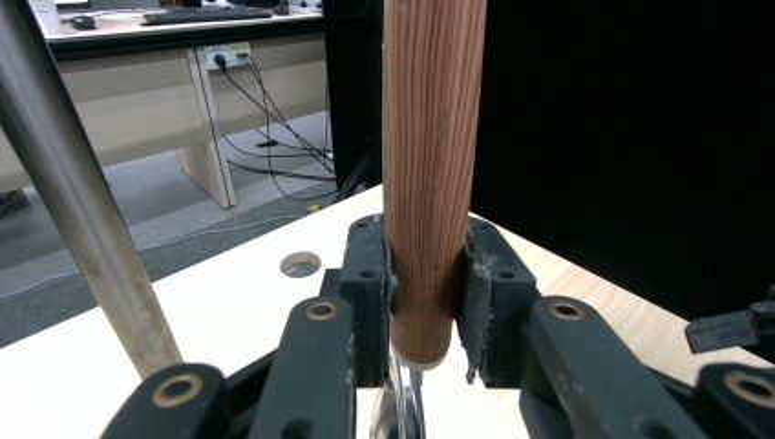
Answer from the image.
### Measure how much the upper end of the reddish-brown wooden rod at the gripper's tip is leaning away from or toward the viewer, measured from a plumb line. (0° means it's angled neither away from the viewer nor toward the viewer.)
6 deg away from the viewer

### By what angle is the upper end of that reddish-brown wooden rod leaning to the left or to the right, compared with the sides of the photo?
2 deg to the right

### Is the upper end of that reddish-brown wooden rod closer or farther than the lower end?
closer

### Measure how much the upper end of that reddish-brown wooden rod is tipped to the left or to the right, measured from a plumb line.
4 deg to the left

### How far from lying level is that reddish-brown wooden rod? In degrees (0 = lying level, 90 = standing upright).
83 deg

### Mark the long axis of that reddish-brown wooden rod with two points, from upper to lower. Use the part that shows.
[433, 0] and [421, 368]

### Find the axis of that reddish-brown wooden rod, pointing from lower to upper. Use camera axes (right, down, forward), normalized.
(-0.01, -0.90, -0.43)

